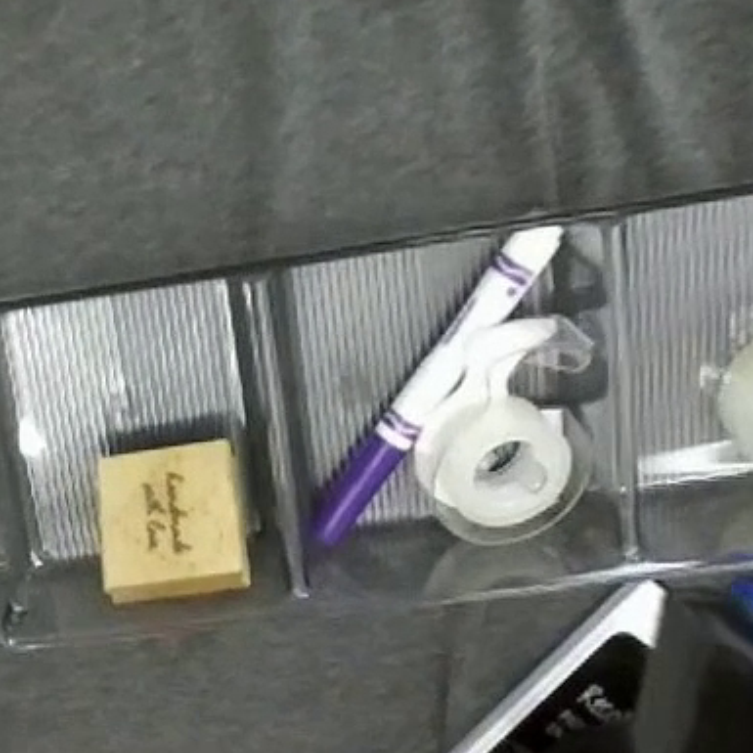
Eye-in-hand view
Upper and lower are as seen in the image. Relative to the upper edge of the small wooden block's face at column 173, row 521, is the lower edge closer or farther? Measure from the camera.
Closer.
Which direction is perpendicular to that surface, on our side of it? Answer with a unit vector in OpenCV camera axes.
(-0.04, -0.36, -0.93)
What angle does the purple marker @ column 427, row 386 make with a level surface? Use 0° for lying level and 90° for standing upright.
1 degree.
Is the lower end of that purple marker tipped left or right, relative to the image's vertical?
Left.
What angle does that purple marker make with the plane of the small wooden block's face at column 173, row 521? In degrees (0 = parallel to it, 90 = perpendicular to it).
23 degrees.
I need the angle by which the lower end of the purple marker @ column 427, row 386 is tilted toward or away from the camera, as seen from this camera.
Away by 7 degrees.
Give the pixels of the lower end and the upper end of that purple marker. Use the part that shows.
column 312, row 543 and column 549, row 220
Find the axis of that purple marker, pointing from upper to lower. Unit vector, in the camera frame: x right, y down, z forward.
(-0.56, 0.82, 0.13)
